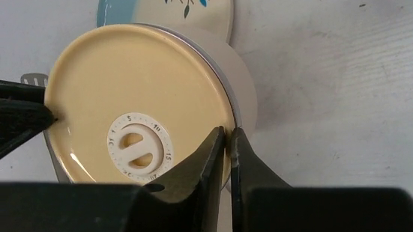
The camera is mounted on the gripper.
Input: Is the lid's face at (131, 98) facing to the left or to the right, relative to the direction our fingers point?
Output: left
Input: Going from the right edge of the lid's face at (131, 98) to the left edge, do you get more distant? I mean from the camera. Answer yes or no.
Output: yes
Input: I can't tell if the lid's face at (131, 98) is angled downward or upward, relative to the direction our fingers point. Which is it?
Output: up
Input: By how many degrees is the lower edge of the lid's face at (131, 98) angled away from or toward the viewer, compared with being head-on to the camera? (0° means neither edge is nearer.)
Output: away by 16°
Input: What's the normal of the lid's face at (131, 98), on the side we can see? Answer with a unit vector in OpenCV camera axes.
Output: (-0.35, 0.28, -0.90)
